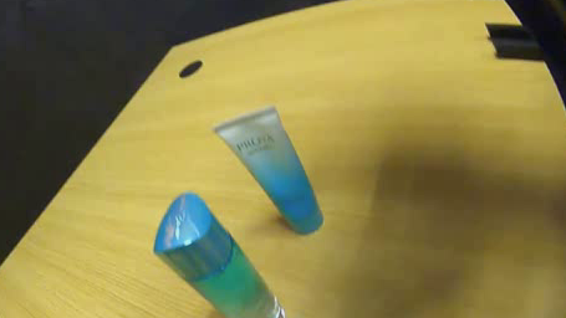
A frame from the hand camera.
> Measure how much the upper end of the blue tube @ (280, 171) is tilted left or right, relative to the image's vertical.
left by 29 degrees
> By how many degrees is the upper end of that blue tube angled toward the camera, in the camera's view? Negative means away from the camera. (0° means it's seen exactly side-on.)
33
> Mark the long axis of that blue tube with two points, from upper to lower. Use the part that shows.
(243, 112) and (311, 234)
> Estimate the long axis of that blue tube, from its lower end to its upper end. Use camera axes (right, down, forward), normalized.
x=-0.39, y=-0.77, z=-0.50
